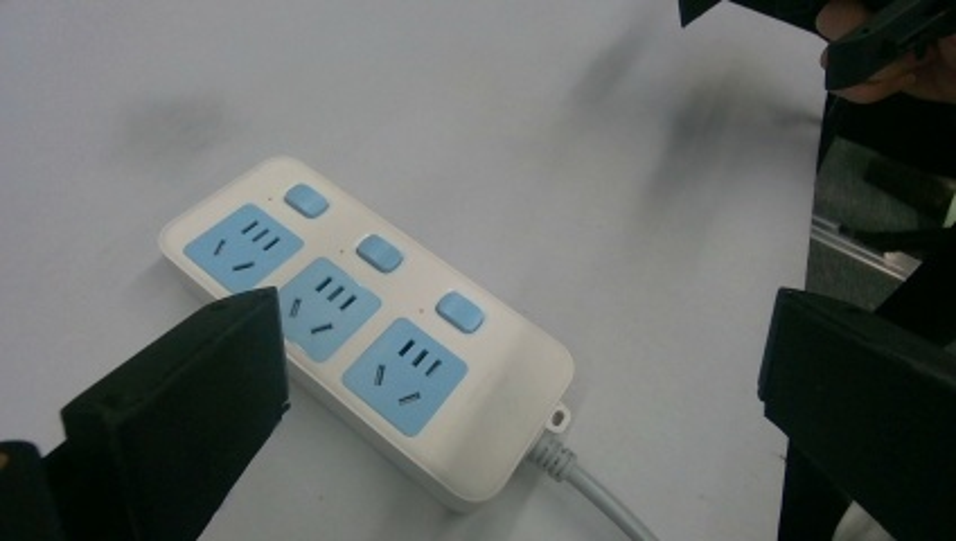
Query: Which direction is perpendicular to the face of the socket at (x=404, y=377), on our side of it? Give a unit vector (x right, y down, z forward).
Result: (0.15, -0.55, -0.82)
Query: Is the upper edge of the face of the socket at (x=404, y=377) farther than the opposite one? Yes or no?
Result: yes
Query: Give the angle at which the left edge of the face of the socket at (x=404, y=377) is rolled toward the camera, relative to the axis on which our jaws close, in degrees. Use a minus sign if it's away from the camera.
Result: 8
